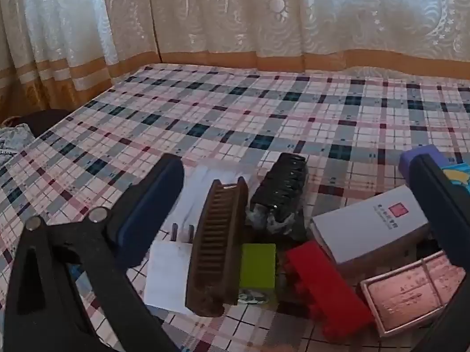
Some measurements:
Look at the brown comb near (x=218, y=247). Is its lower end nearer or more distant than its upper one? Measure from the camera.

Nearer.

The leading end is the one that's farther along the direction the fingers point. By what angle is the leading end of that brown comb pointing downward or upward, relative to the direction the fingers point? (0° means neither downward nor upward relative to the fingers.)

7 degrees up.

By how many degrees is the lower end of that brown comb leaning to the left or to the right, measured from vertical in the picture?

10 degrees left.

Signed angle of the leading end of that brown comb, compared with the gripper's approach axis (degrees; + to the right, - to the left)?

-2

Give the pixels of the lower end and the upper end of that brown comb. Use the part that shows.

(x=207, y=317) and (x=232, y=175)

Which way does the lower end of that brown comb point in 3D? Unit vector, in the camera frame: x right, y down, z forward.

x=-0.14, y=0.68, z=-0.72

